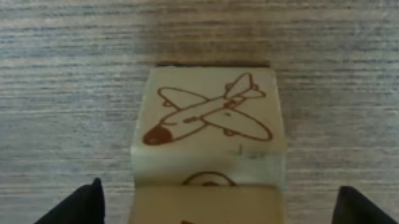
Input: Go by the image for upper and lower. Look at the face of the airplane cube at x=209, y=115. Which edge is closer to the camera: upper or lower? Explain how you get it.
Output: Normal (right, down, forward): [-0.01, -0.79, -0.62]
Result: Lower
